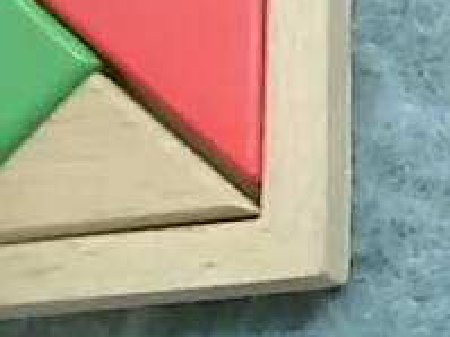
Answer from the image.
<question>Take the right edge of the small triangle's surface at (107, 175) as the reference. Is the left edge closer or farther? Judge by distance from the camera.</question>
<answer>Farther.</answer>
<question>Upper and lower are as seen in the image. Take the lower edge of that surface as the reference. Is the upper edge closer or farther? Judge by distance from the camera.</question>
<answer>Farther.</answer>
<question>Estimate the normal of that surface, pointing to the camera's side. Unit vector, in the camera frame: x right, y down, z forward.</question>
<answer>[-0.43, -0.28, -0.86]</answer>
